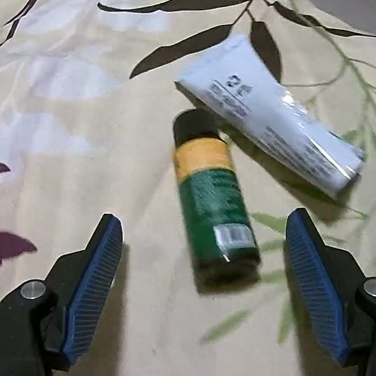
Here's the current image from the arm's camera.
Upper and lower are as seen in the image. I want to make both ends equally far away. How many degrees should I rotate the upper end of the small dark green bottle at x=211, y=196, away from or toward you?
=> turn it toward me by 34°
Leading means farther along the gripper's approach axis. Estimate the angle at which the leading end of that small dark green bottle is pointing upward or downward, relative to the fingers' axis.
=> upward by 32°
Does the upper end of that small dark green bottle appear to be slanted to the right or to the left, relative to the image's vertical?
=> to the left
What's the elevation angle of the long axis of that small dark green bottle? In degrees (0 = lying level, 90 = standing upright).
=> 4°
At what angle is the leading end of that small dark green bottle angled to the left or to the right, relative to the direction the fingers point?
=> to the left by 14°
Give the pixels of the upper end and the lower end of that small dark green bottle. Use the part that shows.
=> x=188, y=110 and x=235, y=281
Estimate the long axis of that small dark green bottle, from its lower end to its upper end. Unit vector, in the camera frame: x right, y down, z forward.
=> [-0.18, -0.81, 0.55]
